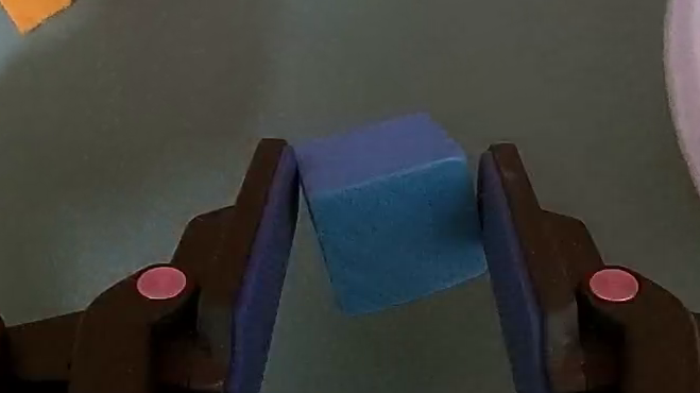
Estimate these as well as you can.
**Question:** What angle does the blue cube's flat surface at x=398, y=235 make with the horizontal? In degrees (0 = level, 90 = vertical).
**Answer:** 65°

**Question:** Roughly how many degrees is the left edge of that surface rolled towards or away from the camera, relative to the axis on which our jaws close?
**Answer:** 9° towards the camera

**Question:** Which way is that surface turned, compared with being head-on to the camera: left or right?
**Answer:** Right

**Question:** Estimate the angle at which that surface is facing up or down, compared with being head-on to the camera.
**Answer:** 35° down

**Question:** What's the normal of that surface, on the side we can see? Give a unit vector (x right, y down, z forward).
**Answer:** x=0.11, y=0.52, z=-0.84

